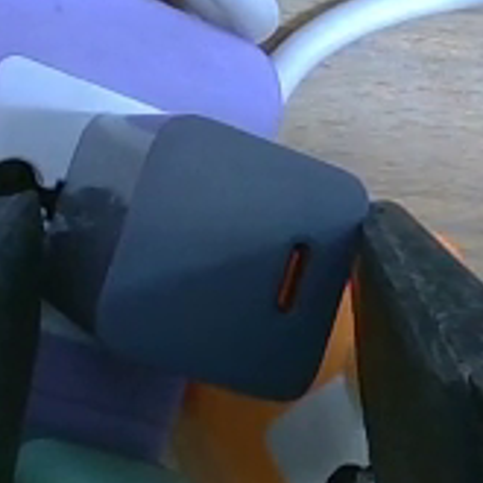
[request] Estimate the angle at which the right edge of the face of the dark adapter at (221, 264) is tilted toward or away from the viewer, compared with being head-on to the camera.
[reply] Away by 21 degrees
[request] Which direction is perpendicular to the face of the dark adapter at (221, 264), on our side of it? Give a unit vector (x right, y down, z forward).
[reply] [0.37, 0.16, -0.92]
